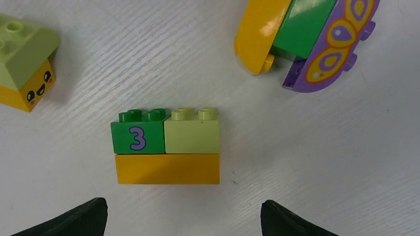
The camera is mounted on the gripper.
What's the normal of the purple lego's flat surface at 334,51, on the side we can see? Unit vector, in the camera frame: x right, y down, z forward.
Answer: (-0.04, 0.18, -0.98)
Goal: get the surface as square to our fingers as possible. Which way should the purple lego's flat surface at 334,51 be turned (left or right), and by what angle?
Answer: Turn it 6° right
